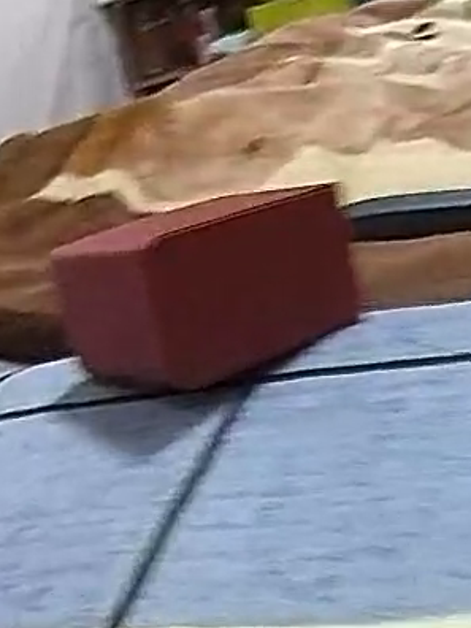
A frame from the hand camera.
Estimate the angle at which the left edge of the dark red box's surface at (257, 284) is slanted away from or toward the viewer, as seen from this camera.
toward the viewer by 34 deg
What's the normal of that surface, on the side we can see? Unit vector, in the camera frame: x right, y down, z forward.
[0.54, 0.01, -0.84]
